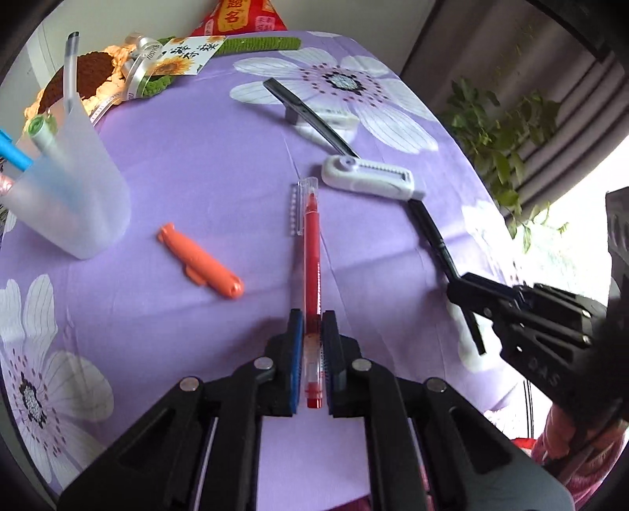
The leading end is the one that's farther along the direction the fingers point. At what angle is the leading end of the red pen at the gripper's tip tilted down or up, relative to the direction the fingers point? up by 54 deg
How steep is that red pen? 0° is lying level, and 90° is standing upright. 1 deg
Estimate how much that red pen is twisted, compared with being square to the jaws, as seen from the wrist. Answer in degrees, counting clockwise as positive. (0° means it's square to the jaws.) -2
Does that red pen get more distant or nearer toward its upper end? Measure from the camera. more distant
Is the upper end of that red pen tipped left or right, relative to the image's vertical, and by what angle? left by 1 deg
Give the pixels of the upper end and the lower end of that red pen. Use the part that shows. 310,177 and 314,408
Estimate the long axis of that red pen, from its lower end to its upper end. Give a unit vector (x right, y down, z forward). [-0.02, -0.93, 0.37]
